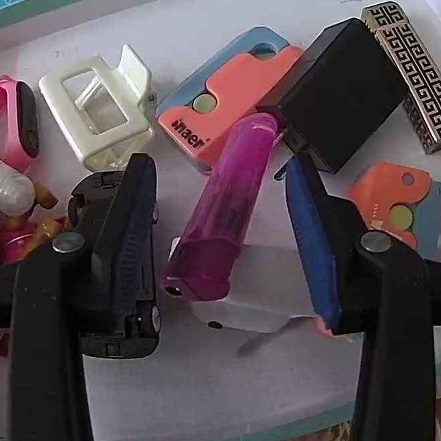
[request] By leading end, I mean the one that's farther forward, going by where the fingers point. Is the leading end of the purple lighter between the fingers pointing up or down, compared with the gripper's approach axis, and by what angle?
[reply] 15 degrees up
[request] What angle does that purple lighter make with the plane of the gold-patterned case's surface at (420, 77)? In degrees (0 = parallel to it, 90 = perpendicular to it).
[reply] 26 degrees
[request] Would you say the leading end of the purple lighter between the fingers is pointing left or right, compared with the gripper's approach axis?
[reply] right
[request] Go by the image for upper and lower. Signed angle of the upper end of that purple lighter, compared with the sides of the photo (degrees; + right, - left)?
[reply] 20
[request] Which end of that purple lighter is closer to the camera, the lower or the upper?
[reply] lower
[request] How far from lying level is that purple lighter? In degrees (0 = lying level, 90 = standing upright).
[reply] 27 degrees
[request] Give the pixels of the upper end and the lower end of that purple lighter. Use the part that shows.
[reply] (259, 110) and (189, 301)
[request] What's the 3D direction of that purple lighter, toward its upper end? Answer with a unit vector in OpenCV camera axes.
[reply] (0.27, -0.76, 0.59)
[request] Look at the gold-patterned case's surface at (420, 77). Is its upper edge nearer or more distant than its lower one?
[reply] more distant
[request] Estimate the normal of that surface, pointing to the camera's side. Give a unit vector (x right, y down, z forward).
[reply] (-0.13, -0.22, -0.97)
